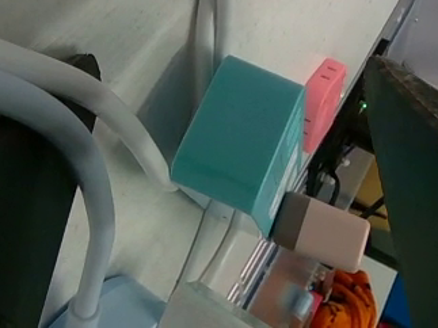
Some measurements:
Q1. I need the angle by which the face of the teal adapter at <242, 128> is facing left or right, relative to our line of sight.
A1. 0 deg.

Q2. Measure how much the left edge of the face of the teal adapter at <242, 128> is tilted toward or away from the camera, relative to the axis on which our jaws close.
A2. Toward by 1 deg.

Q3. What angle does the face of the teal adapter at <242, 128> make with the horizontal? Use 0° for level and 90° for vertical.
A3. 80 deg.

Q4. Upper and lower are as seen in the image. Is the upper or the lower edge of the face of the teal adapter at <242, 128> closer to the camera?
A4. Lower.

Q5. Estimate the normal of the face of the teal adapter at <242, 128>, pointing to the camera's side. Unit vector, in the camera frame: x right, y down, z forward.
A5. [-0.03, -0.23, -0.97]

